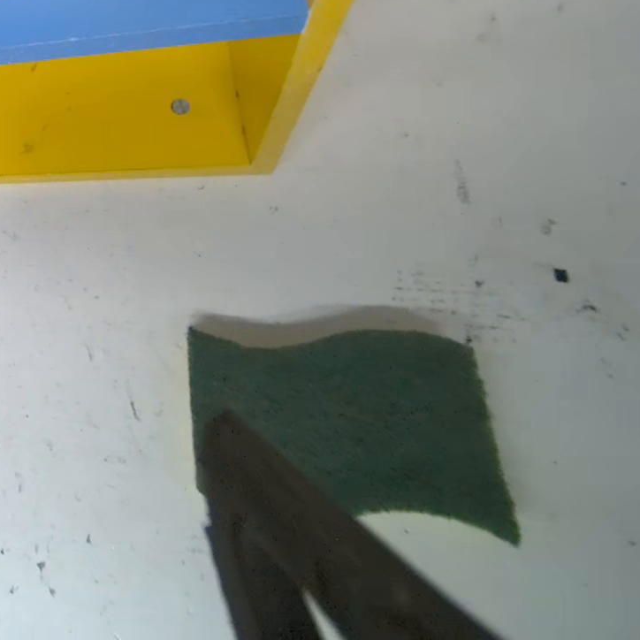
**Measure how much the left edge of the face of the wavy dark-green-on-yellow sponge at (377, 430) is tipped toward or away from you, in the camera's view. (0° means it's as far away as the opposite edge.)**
16° toward

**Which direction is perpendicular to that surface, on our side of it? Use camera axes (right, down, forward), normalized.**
(0.22, -0.19, -0.96)

